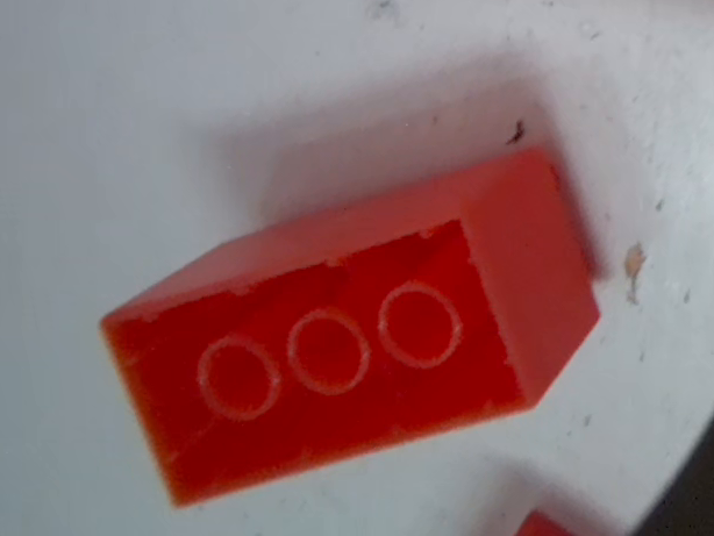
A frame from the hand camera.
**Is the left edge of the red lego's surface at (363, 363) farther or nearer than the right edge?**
Farther.

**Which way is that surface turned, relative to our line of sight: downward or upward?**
Downward.

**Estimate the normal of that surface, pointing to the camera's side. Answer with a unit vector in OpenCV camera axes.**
(-0.63, 0.43, -0.65)

